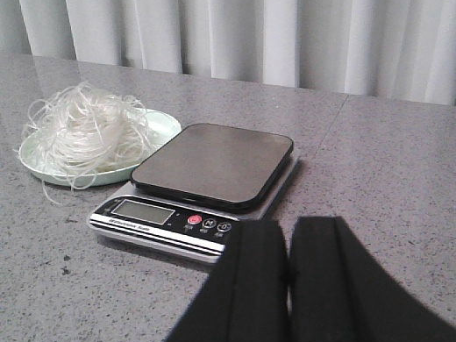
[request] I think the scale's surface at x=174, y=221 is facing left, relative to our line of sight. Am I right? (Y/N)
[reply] Y
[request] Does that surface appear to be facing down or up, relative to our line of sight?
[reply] Up
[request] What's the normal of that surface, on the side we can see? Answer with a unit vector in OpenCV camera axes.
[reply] [-0.09, -0.80, -0.59]
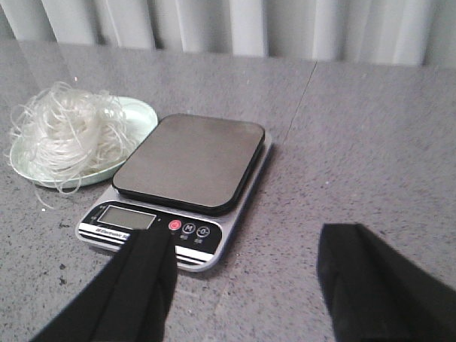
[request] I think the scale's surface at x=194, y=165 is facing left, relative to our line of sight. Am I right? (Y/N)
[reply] Y
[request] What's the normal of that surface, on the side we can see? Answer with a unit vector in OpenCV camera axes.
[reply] [-0.10, -0.74, -0.67]
